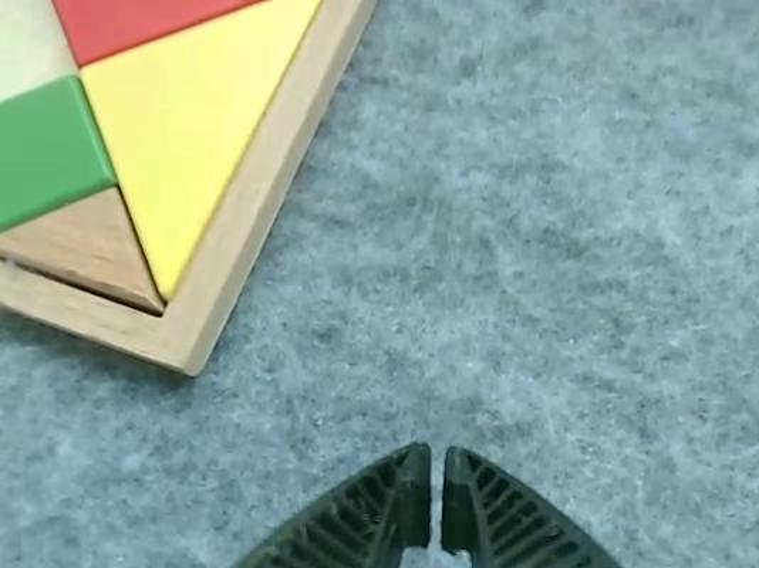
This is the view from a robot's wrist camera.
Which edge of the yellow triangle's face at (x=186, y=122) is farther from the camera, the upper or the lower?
upper
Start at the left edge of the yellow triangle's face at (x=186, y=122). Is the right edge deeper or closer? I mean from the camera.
closer
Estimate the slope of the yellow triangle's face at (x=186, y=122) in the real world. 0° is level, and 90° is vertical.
2 degrees
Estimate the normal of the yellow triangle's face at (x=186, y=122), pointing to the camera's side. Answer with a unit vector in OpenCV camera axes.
x=-0.11, y=-0.35, z=-0.93
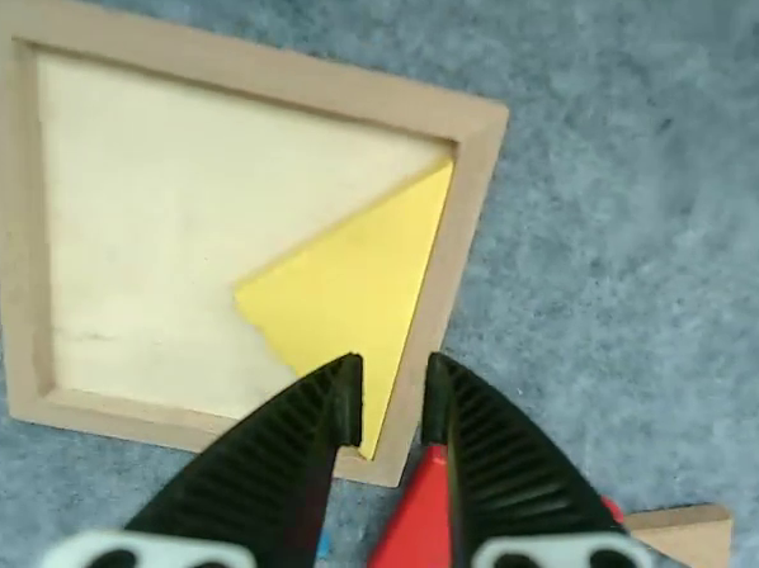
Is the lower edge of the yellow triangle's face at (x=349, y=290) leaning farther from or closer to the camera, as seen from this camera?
farther
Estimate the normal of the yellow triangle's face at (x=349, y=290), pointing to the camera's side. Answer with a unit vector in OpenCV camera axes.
x=-0.03, y=0.46, z=-0.89
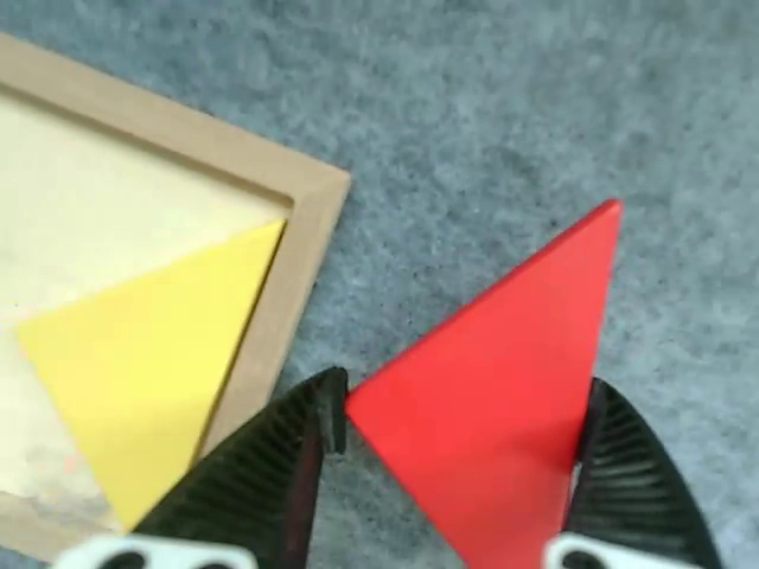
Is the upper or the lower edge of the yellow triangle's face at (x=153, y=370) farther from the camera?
lower
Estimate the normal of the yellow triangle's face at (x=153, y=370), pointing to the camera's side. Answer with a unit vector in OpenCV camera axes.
x=-0.02, y=0.17, z=-0.99
